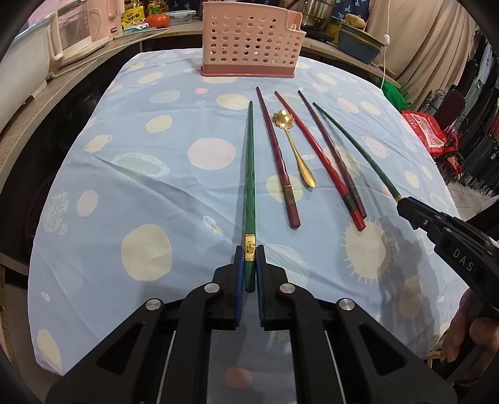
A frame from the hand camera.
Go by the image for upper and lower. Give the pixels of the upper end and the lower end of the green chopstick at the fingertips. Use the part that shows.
x=250, y=101 and x=249, y=292

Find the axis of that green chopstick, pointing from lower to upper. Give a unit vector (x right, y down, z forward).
x=0.00, y=-0.81, z=0.58

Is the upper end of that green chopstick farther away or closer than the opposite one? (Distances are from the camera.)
Farther away.

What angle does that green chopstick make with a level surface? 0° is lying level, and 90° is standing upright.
6 degrees.

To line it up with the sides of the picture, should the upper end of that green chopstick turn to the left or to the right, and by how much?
0 degrees.

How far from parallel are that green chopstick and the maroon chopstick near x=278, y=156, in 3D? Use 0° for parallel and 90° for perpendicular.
8 degrees.

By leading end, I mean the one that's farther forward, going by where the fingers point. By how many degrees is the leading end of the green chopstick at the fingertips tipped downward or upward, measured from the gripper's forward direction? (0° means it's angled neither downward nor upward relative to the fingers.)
Upward by 39 degrees.

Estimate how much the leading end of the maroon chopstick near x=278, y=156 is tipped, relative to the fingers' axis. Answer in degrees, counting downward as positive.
-44

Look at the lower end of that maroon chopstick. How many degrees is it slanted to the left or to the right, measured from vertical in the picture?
To the right by 15 degrees.

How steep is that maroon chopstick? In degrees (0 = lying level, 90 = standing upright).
1 degree.

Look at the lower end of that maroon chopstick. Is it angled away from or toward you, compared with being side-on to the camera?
Toward me.

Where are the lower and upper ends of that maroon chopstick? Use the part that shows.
x=295, y=228 and x=257, y=86

